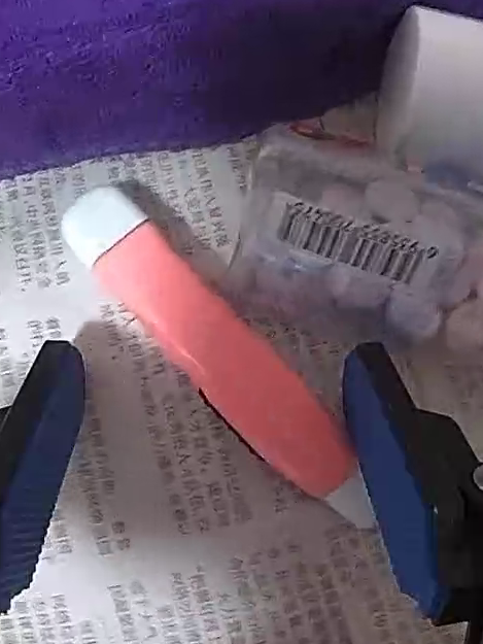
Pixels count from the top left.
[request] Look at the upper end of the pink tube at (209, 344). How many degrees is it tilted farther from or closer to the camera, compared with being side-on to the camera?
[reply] 7° farther from the camera
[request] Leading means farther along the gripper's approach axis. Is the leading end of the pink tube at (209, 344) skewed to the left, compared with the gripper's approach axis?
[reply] yes
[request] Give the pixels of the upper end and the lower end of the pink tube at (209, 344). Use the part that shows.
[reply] (77, 199) and (346, 484)
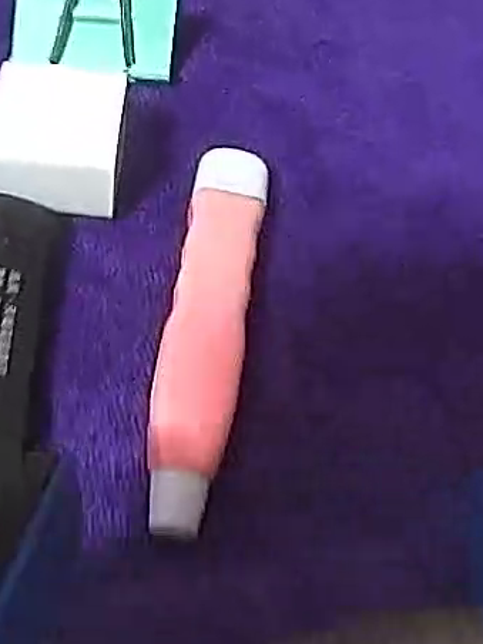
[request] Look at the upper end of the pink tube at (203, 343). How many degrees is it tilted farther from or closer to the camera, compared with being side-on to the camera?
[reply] 28° farther from the camera
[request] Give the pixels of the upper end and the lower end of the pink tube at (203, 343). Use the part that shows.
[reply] (238, 150) and (171, 537)
